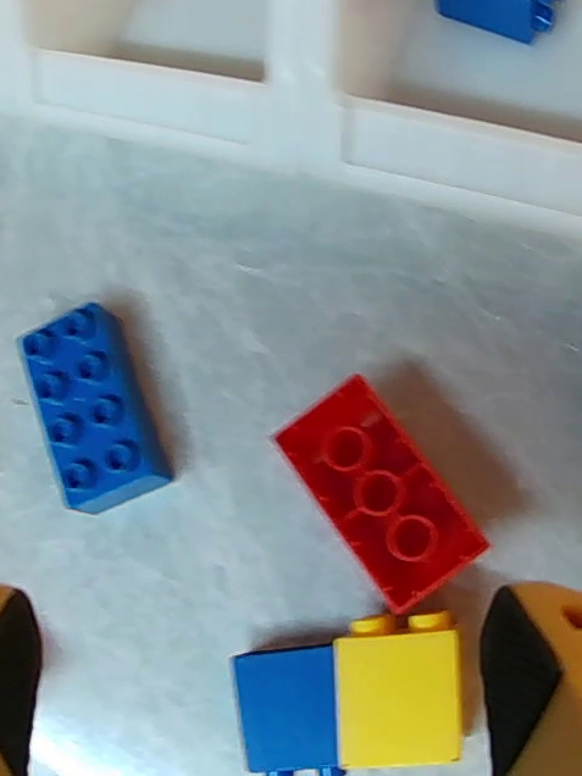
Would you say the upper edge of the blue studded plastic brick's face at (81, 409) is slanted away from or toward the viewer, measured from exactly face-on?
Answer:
away
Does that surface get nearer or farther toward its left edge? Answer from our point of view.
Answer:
farther
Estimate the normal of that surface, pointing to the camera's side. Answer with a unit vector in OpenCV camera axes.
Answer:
[-0.24, -0.24, -0.94]
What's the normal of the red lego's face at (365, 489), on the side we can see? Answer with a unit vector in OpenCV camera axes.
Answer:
[-0.24, -0.22, -0.95]
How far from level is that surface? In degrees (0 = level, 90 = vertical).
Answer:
1°
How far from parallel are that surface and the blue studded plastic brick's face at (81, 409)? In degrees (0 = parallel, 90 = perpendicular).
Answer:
1°
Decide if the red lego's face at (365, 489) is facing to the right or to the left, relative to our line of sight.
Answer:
left
